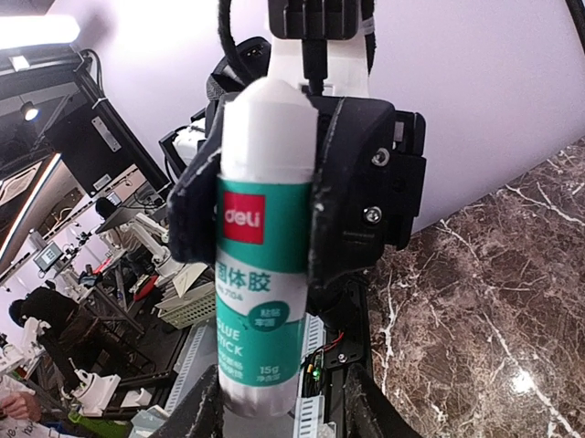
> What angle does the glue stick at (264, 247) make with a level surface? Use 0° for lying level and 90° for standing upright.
51 degrees.
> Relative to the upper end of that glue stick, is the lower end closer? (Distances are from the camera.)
Nope.
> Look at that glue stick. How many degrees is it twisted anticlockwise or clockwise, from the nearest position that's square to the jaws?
5 degrees clockwise.
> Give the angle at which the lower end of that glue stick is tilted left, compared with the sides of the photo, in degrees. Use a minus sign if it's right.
3
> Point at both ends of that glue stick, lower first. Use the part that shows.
(256, 417) and (275, 78)
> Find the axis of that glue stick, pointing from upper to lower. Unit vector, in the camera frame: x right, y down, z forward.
(-0.07, 0.97, 0.21)
